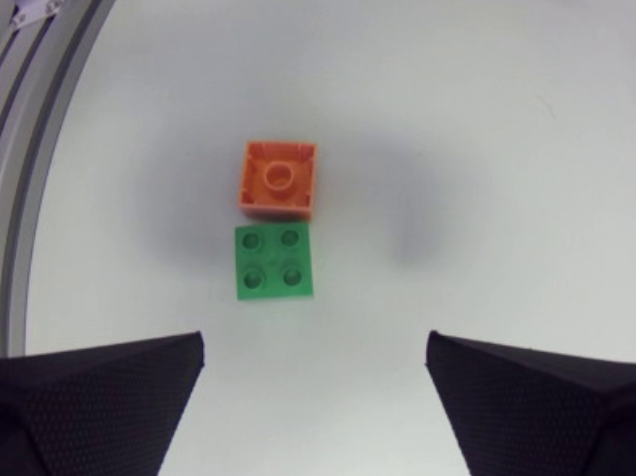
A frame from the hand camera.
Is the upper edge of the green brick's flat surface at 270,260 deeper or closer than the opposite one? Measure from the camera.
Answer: Deeper
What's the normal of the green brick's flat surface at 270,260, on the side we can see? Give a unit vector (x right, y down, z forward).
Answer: (0.04, -0.27, -0.96)
